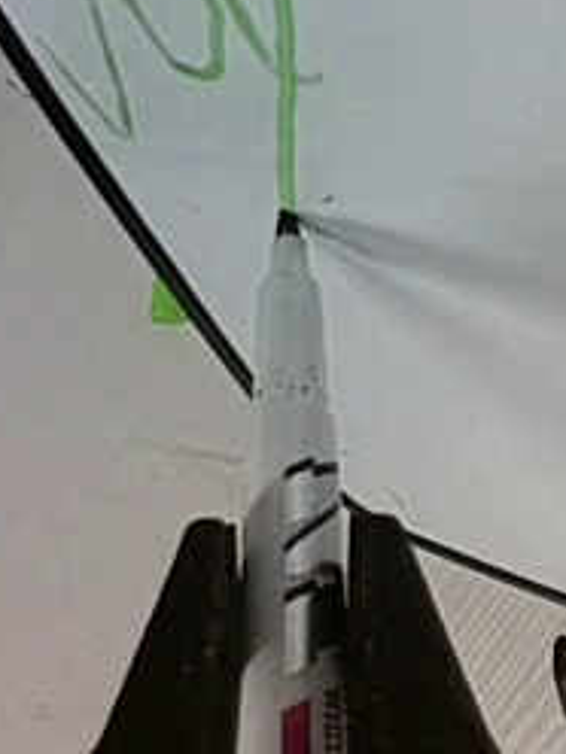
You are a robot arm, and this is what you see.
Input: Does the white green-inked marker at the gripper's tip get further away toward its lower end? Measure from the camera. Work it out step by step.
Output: Ends: lower (301, 753); upper (290, 217)
Axis, upper to lower (right, down, forward): [0.00, 0.64, -0.77]
Result: Nope
